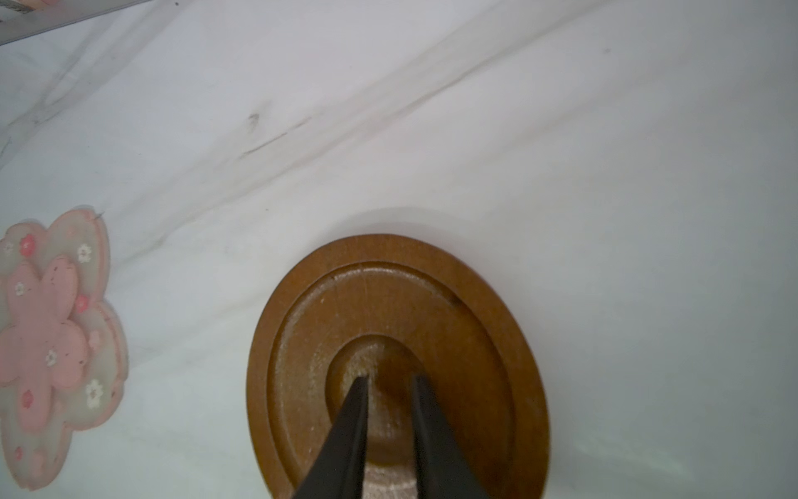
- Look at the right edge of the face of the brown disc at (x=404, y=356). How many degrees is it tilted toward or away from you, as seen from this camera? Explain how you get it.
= Normal (right, down, forward): [-0.22, -0.04, -0.98]
Result: Toward by 12 degrees
